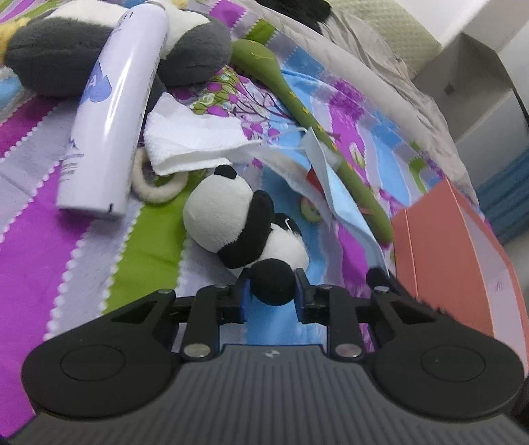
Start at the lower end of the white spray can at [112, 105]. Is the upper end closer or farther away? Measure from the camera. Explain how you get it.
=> Ends: upper [157, 2]; lower [90, 215]
Axis, lower to upper (right, down, forward): (0.02, -0.99, 0.12)
Result: farther away
